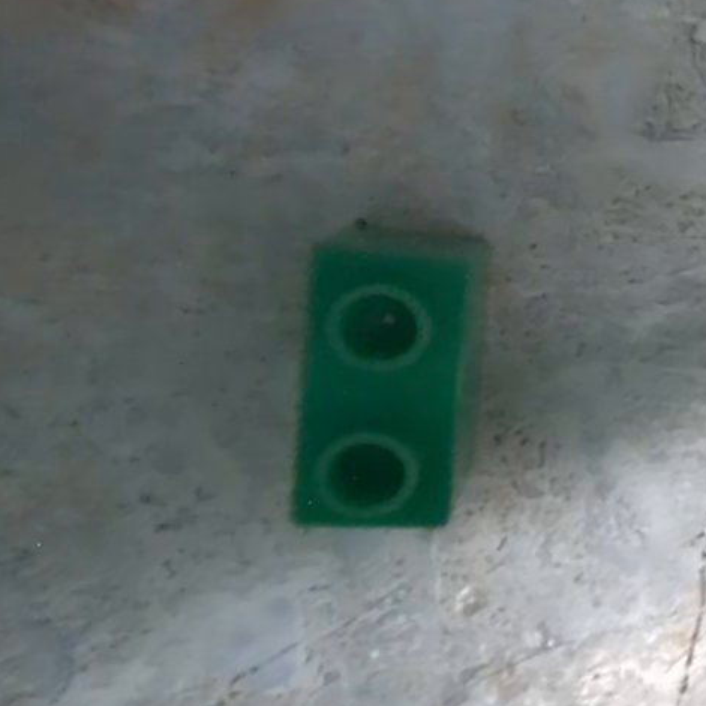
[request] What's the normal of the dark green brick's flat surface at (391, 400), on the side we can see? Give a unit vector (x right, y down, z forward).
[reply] (-0.26, 0.19, -0.95)
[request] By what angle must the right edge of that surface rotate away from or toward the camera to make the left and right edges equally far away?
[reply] turn it away from the camera by 14 deg
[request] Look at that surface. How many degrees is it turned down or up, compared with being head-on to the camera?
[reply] down by 13 deg
